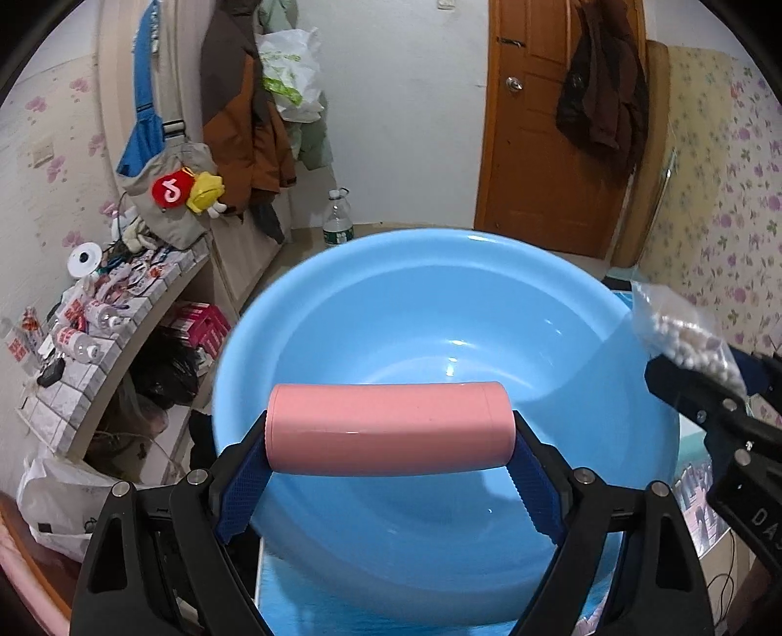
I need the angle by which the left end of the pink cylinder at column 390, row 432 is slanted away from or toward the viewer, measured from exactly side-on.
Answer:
2 degrees toward the viewer
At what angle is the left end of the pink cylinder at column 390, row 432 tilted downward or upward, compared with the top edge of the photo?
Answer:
1 degree downward
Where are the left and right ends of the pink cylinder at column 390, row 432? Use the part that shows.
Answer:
column 265, row 428 and column 515, row 425
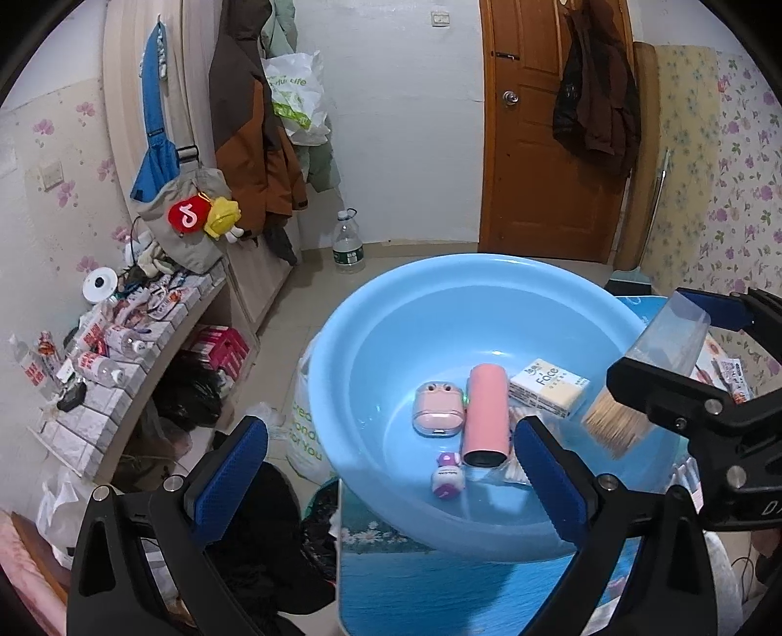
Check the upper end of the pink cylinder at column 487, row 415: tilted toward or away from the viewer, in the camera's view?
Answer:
away from the viewer
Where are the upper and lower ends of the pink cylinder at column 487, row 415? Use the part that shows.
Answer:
column 489, row 363 and column 482, row 467
